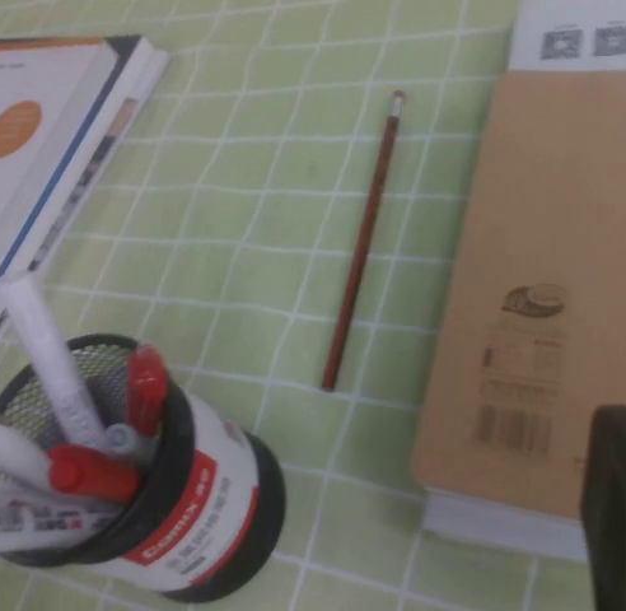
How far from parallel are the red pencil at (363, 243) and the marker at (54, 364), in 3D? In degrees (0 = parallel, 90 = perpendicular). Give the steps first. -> Ends: upper (400, 90); lower (327, 390)
Axis, lower to upper (right, down, forward): (0.23, -0.88, 0.41)
Other ends: upper (12, 273); lower (94, 452)
Other axis, lower to upper: (-0.23, -0.87, -0.44)
Result: 57°
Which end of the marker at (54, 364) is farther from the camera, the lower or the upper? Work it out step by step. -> Ends: upper (12, 273); lower (94, 452)
Axis, lower to upper (right, down, forward): (-0.23, -0.87, -0.44)
Result: the lower end
